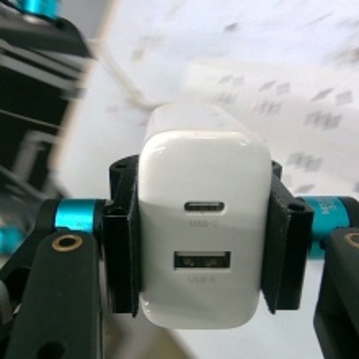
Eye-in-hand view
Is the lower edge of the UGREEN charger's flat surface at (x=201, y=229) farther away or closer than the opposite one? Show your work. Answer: Normal (right, down, forward): x=0.05, y=0.28, z=-0.96
Result: farther away
